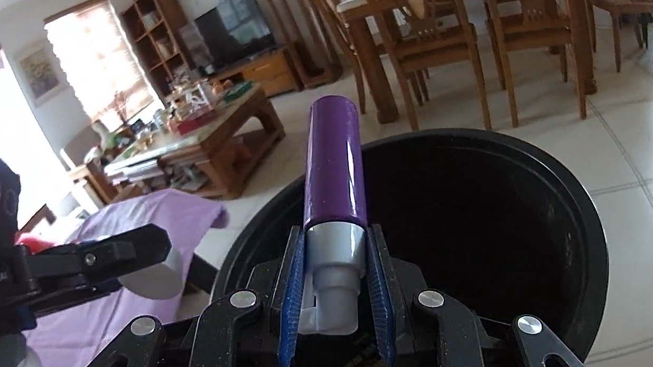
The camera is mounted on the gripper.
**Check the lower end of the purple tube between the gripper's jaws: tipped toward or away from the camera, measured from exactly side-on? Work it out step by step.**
Ends: lower (333,229); upper (336,95)
Axis, upper to lower (right, down, forward): [-0.04, 0.75, -0.66]
Result: toward

